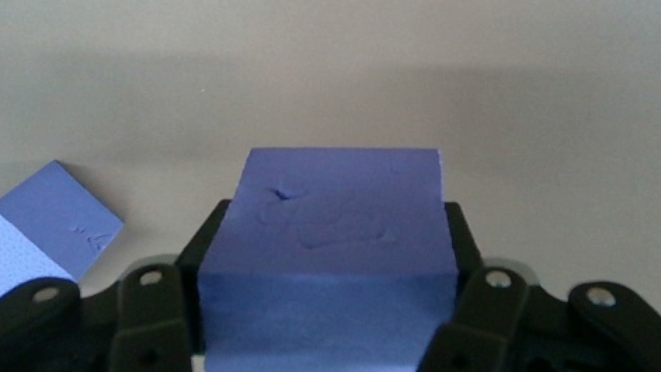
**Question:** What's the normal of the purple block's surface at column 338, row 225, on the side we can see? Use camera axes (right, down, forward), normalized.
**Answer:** [0.00, -0.84, -0.54]

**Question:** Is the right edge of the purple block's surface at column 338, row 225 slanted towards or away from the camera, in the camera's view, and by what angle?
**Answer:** 0 degrees

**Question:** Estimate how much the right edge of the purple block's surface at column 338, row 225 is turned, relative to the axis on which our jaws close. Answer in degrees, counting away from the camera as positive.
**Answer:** 3

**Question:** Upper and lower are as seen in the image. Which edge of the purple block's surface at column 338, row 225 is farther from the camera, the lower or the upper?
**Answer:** upper

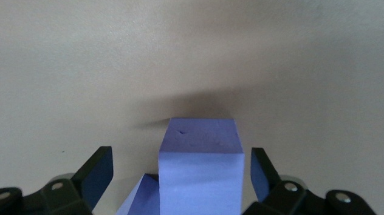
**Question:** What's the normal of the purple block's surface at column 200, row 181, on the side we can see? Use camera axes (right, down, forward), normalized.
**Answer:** [-0.04, 0.34, -0.94]

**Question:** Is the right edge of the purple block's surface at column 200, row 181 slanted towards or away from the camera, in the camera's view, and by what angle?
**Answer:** towards by 1 degree

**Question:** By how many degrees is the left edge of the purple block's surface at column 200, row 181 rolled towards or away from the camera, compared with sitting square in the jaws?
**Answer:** away by 1 degree

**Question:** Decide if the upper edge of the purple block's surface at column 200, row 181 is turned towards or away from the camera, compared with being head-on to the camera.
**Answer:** towards

